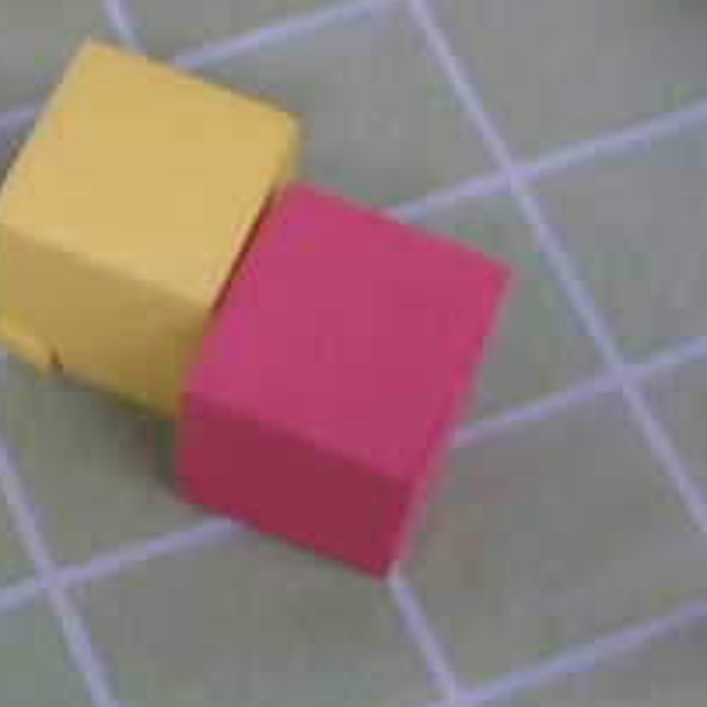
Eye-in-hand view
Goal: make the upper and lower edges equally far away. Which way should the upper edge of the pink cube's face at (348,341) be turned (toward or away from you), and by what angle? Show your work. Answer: Normal (right, down, forward): (0.09, -0.47, -0.88)
Result: Turn it 29° toward me
